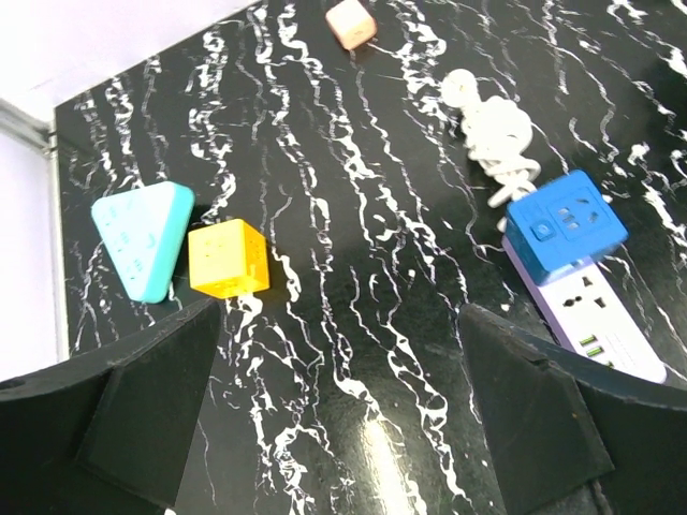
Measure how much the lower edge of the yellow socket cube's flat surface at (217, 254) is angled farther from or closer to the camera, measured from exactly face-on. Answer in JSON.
{"direction": "closer", "degrees": 20}
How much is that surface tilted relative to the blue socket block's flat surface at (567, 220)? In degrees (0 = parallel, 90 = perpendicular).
4°.
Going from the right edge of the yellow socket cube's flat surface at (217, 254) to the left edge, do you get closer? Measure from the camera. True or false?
False.
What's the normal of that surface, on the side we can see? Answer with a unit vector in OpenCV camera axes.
(-0.25, -0.29, -0.92)
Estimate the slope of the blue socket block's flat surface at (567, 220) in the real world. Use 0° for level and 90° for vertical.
3°.
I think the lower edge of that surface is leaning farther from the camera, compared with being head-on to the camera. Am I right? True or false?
False.
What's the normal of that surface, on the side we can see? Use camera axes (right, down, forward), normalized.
(-0.31, -0.25, -0.92)
